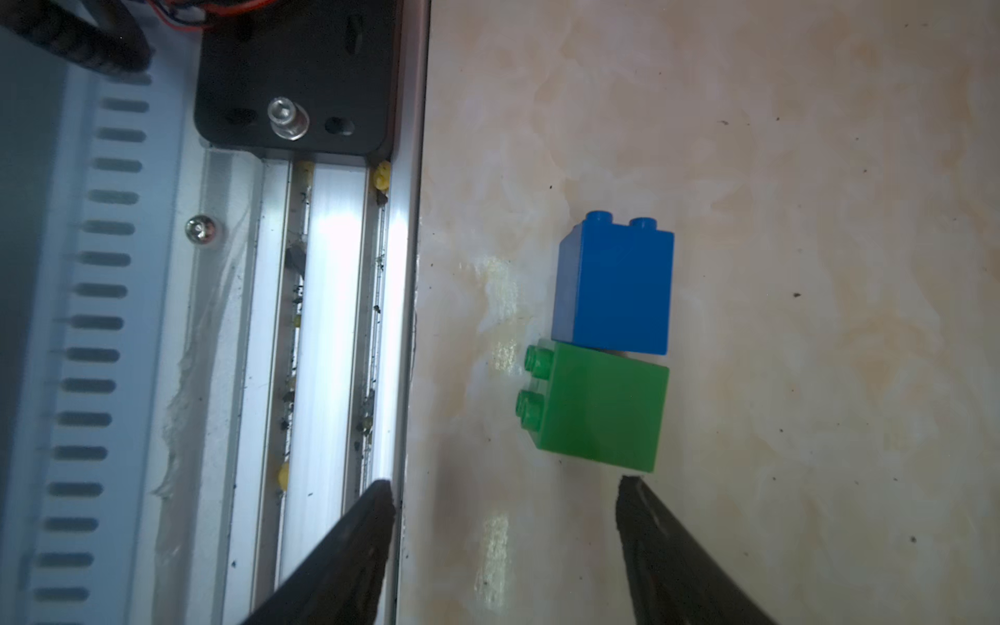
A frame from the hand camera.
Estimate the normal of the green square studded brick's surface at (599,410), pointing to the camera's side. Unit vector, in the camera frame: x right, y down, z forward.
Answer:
[0.05, 0.01, -1.00]
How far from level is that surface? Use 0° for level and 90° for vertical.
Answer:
4°
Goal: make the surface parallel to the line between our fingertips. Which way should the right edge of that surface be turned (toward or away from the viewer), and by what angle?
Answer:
turn it 4° toward the viewer
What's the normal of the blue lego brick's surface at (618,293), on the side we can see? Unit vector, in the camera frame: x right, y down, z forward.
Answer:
[0.07, -0.02, -1.00]
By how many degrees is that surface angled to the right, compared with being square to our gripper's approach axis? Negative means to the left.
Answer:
5
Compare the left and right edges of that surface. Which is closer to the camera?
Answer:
the left edge
